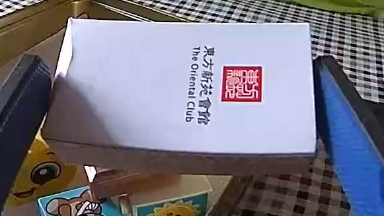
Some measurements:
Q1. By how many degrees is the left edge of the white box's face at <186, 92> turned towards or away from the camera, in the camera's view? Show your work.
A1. Normal (right, down, forward): [-0.07, -0.33, -0.94]
Result: away from the camera by 5°

